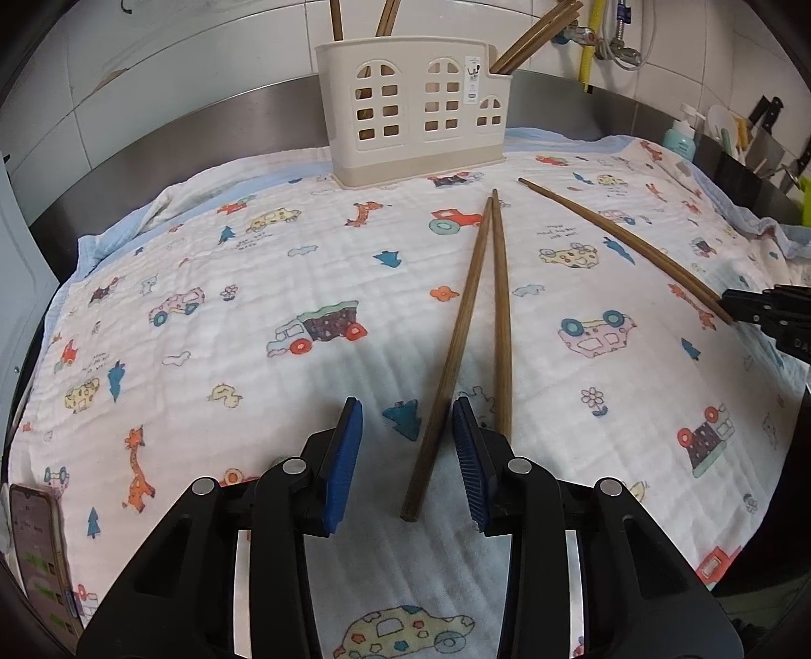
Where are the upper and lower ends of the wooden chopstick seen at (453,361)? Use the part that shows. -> (490,197) and (405,520)
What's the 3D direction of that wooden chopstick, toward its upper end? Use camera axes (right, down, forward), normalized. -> [0.30, -0.75, 0.59]
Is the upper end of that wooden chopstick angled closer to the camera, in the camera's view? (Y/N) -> N
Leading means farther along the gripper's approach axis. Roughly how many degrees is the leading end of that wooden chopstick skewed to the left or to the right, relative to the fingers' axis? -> 21° to the right
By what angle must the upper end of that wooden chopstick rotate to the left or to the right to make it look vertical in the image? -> turn it 15° to the left
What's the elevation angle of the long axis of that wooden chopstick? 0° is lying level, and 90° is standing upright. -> 0°
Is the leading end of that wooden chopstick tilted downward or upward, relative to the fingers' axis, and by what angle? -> 36° upward
